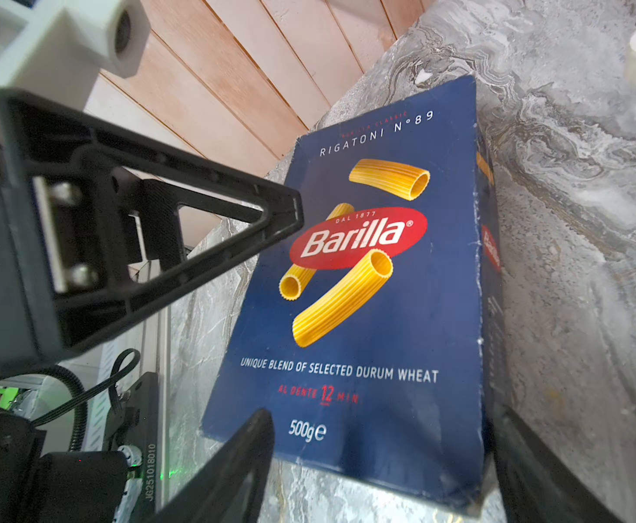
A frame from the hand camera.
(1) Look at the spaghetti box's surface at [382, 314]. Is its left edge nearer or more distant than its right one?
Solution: More distant.
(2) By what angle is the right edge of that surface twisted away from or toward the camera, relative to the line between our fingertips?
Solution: Toward by 29 degrees.
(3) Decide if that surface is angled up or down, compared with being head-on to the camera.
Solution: Up.
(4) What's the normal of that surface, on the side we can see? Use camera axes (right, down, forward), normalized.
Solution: x=-0.62, y=-0.46, z=-0.63
